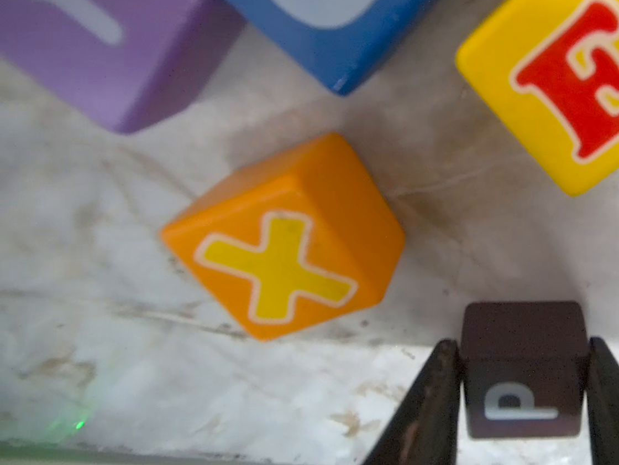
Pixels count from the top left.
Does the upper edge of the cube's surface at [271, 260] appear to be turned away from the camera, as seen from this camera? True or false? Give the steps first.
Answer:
Normal (right, down, forward): [-0.41, 0.58, -0.70]
Result: false
